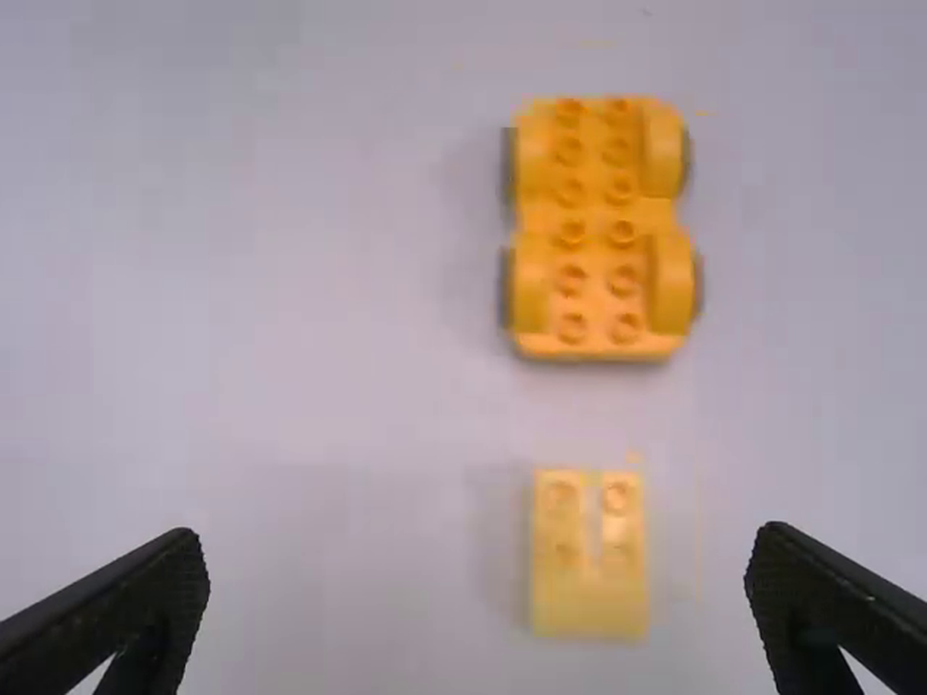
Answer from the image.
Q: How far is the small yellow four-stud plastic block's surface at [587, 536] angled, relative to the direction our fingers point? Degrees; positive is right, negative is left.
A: -4
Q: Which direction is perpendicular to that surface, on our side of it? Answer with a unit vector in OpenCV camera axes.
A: [-0.08, -0.29, -0.95]
